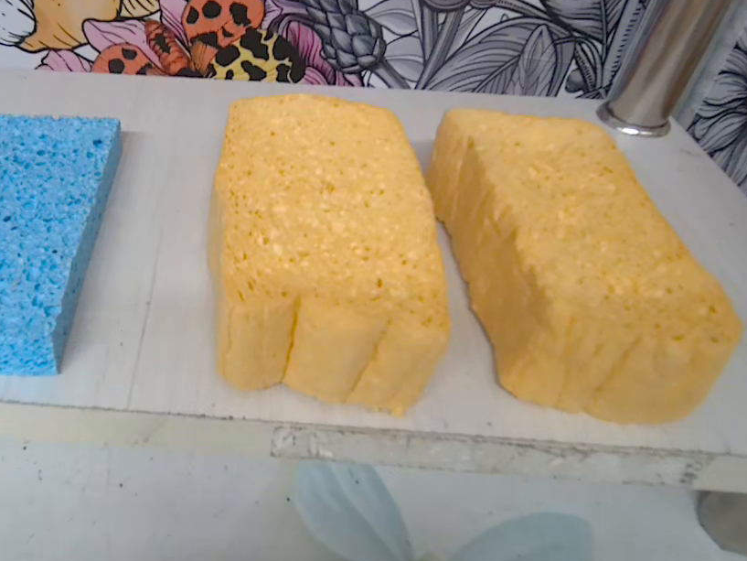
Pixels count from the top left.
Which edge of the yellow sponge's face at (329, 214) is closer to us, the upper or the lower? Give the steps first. Normal (right, down, forward): (0.21, -0.75, -0.63)
Result: Lower
